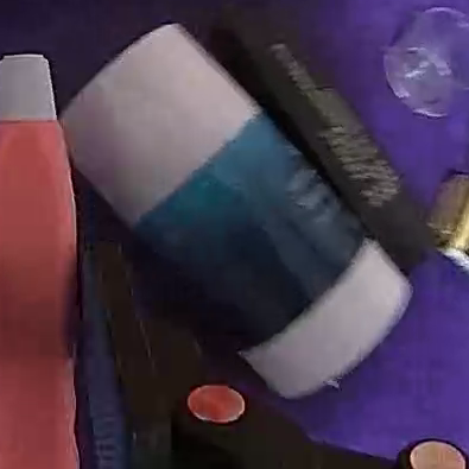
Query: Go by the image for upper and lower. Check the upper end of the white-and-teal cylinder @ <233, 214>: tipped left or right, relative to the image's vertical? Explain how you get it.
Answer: Ends: upper <109, 63>; lower <354, 366>
Result: left
